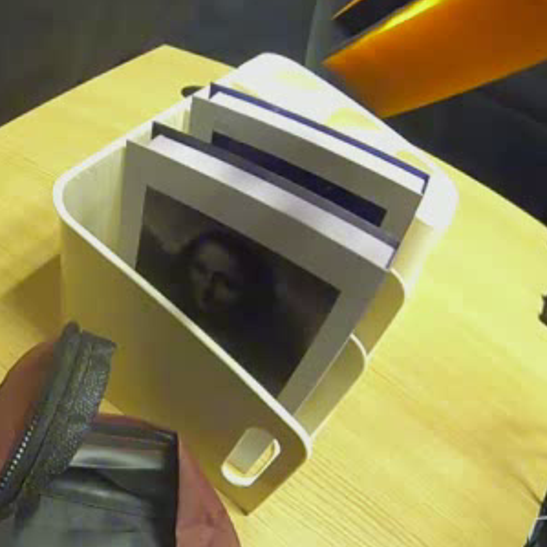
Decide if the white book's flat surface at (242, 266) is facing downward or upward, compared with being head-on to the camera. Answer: downward
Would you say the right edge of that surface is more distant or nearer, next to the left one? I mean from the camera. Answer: nearer
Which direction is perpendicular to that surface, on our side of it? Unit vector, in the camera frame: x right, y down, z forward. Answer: x=-0.47, y=0.45, z=-0.76
